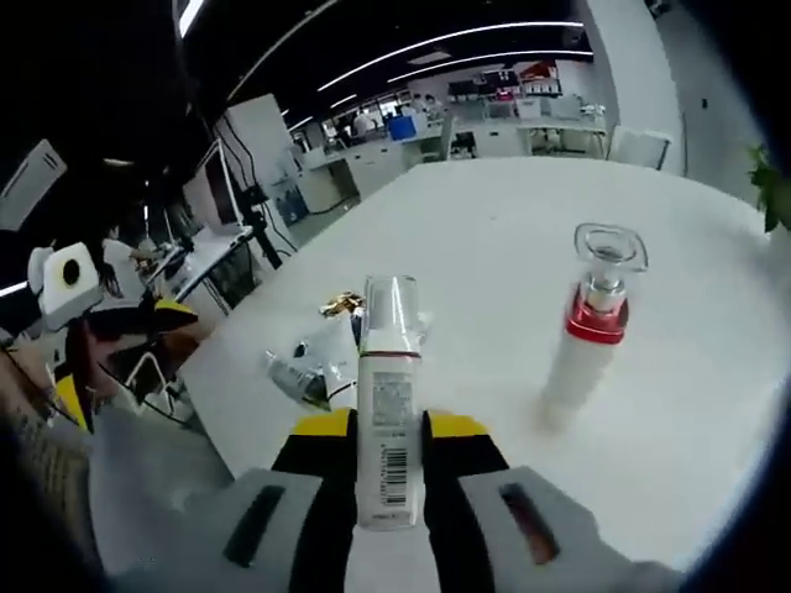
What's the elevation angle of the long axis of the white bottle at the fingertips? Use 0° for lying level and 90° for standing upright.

22°

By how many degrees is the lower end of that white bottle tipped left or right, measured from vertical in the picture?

0°

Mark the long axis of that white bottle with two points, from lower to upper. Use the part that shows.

(x=390, y=530) and (x=392, y=276)

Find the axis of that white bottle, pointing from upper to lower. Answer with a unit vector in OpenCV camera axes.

[0.00, 0.88, -0.47]

